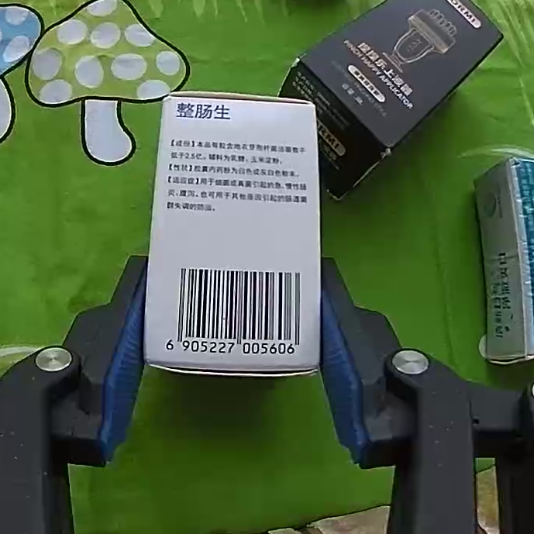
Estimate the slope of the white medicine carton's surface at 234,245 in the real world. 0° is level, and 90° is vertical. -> 5°
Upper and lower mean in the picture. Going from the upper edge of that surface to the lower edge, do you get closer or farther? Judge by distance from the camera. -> closer
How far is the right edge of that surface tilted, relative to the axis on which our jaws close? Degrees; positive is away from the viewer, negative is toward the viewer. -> 3
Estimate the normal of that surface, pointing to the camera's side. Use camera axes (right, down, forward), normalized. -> [0.15, -0.19, -0.97]
